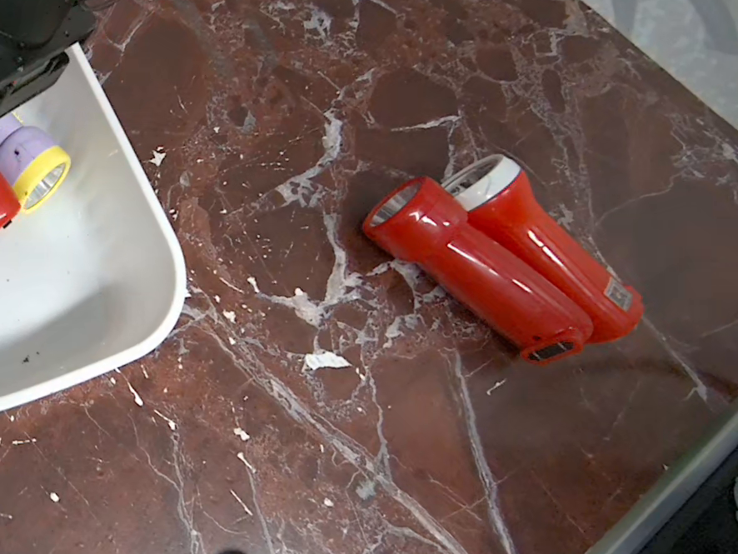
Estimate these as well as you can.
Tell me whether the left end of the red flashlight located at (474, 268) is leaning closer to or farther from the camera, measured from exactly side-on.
closer
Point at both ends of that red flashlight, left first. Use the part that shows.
(389, 196) and (575, 353)
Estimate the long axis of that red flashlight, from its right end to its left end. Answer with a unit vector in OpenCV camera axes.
(-0.65, -0.67, -0.34)
